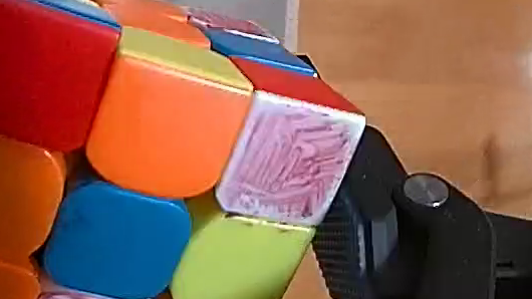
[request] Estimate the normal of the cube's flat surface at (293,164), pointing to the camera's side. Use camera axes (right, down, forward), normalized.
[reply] (0.33, 0.34, -0.88)
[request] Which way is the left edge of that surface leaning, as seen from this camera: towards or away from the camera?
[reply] towards
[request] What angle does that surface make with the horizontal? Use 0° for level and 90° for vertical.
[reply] 17 degrees
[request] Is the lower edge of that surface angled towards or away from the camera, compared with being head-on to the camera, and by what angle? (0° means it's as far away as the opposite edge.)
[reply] away by 23 degrees
